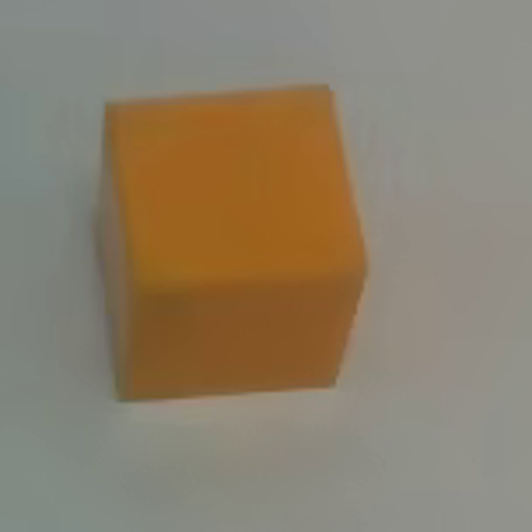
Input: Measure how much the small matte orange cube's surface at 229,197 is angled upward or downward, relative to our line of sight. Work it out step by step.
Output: Normal (right, down, forward): x=0.10, y=-0.54, z=-0.84
Result: Upward by 35 deg
